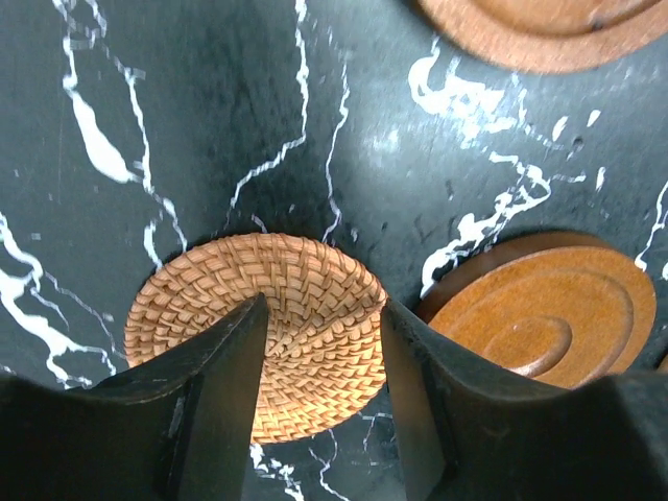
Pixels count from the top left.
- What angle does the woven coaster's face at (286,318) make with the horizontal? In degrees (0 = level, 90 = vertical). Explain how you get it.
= Normal (right, down, forward): (0.11, 0.47, -0.88)
Up: (0.14, 0.50, -0.85)
Result: 3 degrees
